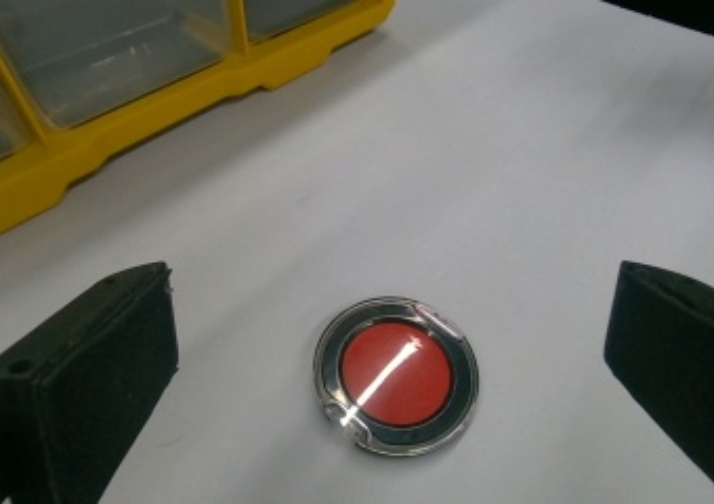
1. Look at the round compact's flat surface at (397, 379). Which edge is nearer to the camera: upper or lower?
the lower edge
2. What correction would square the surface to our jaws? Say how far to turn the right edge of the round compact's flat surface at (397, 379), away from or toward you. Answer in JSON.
{"turn": "toward", "degrees": 1}
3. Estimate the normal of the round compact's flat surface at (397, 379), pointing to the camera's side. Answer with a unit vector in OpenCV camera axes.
(0.04, -0.59, -0.80)
